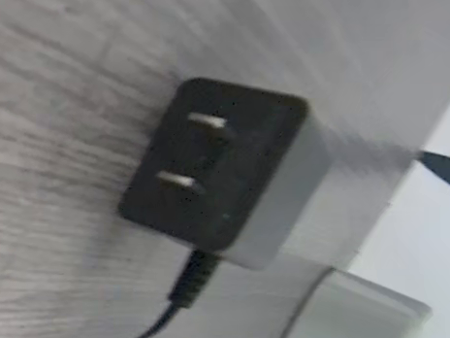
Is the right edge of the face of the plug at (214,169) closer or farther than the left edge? closer
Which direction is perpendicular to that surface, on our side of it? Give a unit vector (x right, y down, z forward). [-0.28, 0.00, -0.96]
